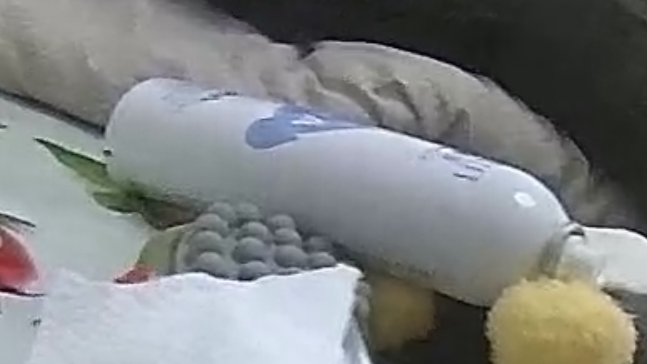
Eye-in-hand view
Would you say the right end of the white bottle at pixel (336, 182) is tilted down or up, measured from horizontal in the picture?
down
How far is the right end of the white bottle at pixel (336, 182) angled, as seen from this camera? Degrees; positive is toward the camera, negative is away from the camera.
31
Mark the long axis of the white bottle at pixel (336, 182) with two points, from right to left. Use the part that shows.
(559, 263) and (108, 116)
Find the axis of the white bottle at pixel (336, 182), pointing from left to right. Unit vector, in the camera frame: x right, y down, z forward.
[0.81, 0.28, -0.51]
